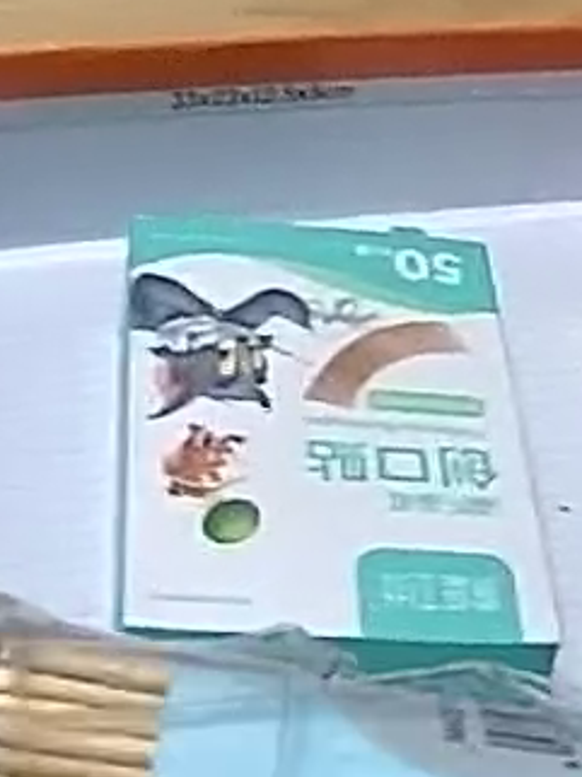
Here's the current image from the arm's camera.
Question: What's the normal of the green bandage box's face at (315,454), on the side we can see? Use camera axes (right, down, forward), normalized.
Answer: [0.13, -0.71, -0.69]

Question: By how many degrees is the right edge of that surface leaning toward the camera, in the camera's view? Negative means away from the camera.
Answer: -11

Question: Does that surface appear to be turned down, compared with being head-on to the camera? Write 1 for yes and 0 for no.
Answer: 0

